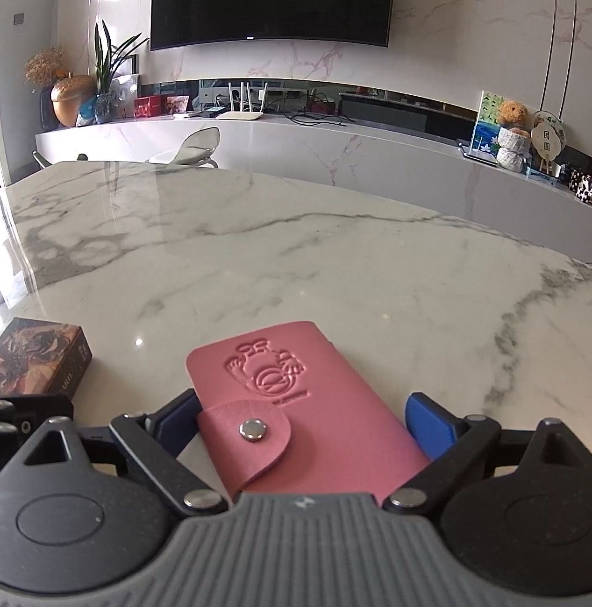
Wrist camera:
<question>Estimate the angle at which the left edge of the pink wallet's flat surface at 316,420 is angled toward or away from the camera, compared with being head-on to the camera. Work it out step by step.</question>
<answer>Normal (right, down, forward): (0.07, -0.80, -0.60)
Result: 8° toward the camera</answer>
